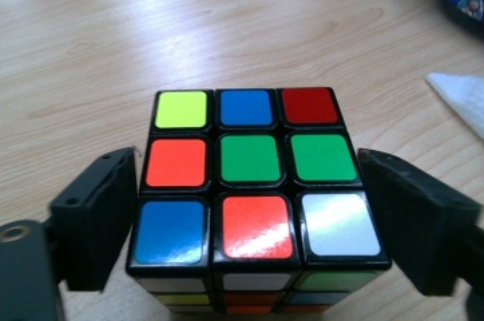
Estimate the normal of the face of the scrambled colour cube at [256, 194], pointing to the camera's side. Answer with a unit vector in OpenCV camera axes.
(0.02, -0.57, -0.82)

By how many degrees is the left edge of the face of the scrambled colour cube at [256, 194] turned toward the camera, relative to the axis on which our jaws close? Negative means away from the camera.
-3

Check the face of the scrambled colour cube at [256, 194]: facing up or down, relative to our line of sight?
Up.

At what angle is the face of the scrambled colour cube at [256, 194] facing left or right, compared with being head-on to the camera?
Right by 4 degrees.

